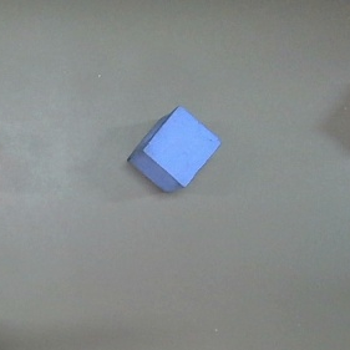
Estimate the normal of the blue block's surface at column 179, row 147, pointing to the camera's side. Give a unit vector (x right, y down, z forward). [0.32, -0.11, -0.94]
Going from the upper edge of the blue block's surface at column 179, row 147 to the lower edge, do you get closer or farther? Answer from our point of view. closer
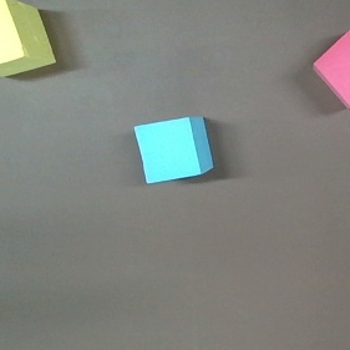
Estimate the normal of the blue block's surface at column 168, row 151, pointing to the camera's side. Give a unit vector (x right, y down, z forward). [-0.18, 0.20, -0.96]
